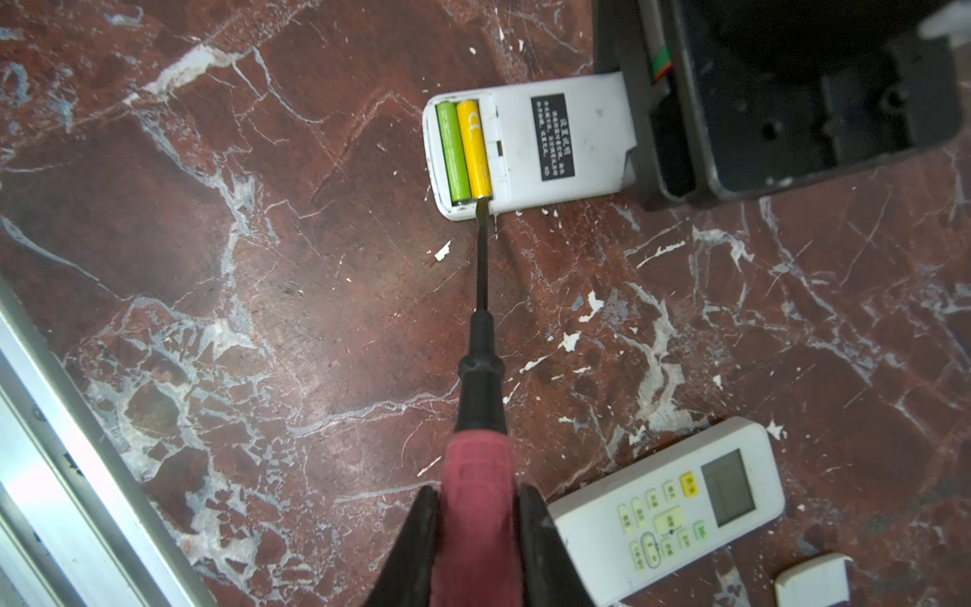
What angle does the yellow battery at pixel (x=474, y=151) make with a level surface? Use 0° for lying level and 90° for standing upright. 1 deg
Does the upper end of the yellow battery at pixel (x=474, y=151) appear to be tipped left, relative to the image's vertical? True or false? true
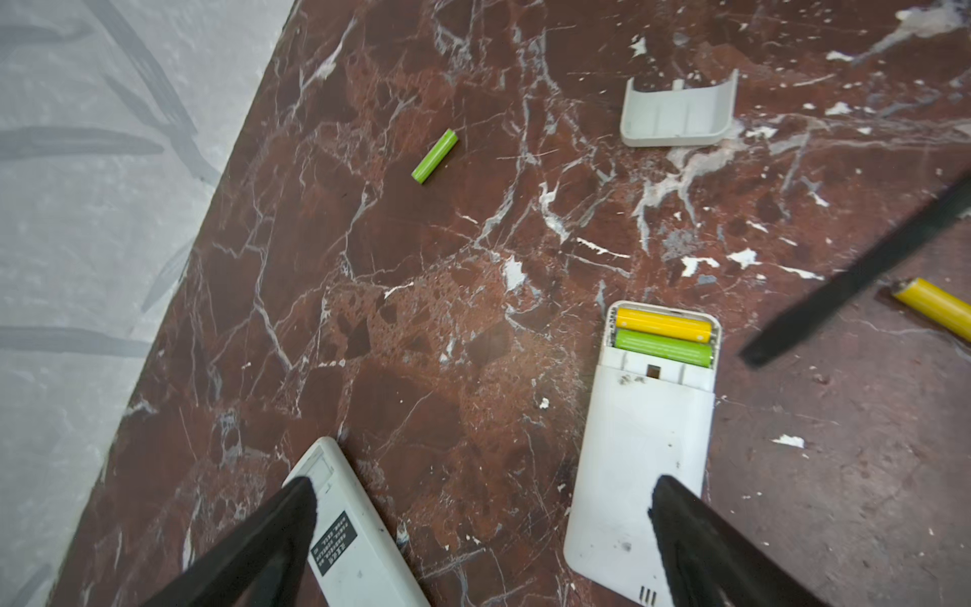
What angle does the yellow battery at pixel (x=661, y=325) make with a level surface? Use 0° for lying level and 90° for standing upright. 1 deg
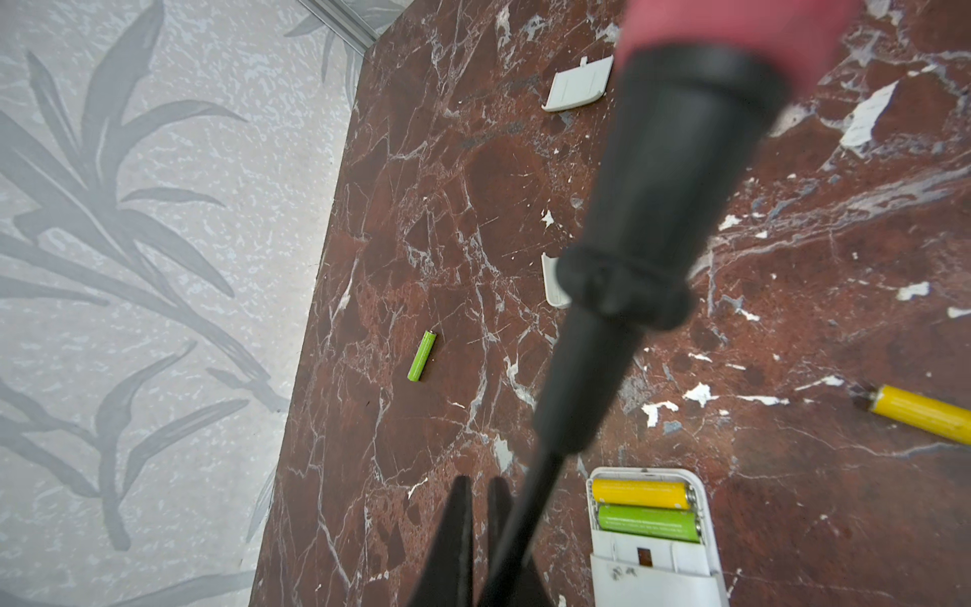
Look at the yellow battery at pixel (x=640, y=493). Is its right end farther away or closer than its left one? closer
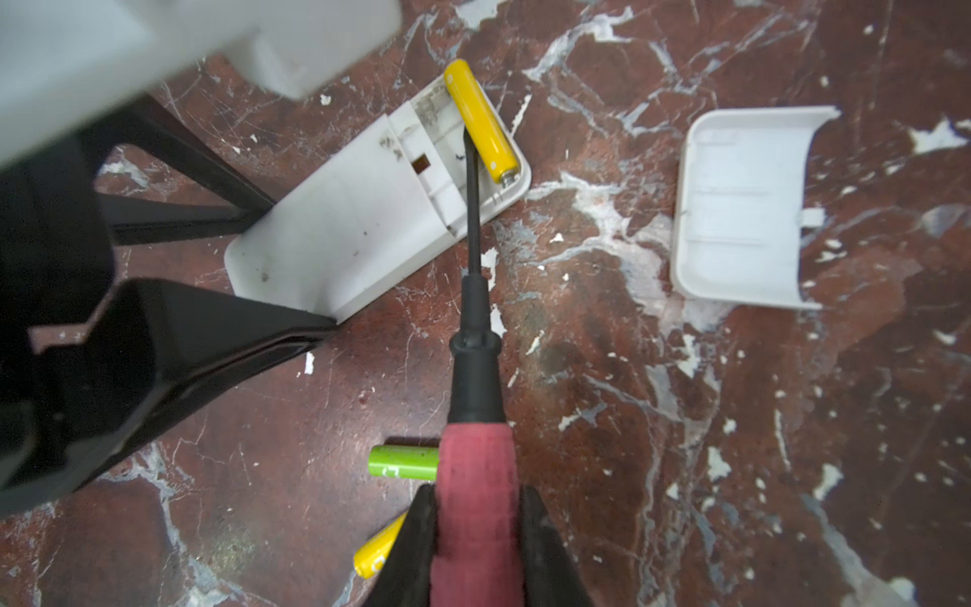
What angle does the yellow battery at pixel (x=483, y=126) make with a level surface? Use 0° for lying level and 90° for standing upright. 4 deg
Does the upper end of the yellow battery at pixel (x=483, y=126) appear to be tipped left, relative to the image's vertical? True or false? true
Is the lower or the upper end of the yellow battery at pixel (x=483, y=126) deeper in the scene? the upper end
